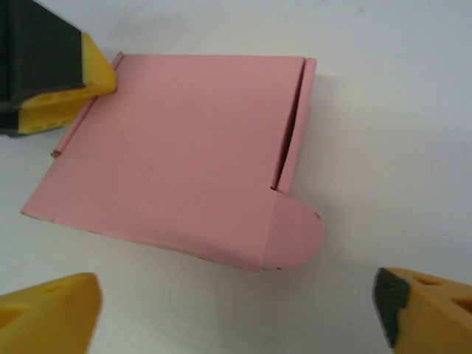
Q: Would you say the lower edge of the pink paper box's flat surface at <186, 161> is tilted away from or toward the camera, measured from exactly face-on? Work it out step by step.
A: Normal (right, down, forward): [-0.17, -0.45, -0.88]
Result: toward
